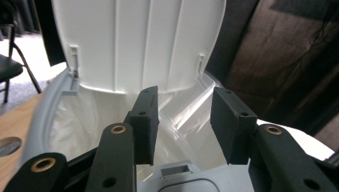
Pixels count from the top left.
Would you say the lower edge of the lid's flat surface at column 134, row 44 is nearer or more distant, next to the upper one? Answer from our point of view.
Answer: more distant
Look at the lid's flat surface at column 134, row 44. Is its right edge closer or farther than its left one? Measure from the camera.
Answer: farther
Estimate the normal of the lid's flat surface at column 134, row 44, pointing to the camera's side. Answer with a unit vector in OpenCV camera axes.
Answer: x=0.32, y=0.51, z=-0.80
